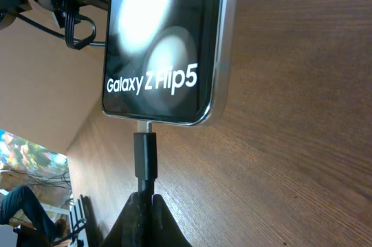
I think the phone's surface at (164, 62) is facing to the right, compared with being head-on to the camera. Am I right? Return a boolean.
false
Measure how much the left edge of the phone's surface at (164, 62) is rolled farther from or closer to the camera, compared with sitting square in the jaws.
50° farther from the camera
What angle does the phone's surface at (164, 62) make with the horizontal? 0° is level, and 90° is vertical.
23°
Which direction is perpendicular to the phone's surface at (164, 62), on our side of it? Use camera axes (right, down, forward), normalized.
(-0.65, -0.04, -0.76)
